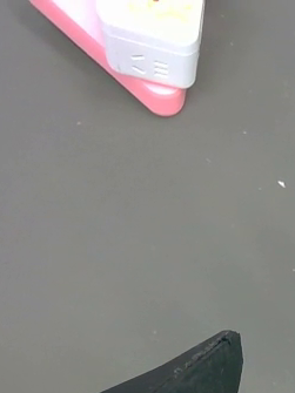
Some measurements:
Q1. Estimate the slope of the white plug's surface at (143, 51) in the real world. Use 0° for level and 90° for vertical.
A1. 88°

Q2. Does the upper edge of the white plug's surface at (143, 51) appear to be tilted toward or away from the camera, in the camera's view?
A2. toward

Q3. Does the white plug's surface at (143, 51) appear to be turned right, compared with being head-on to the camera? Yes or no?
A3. no

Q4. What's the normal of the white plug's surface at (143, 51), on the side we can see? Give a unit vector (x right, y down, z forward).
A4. (-0.20, 0.91, -0.35)

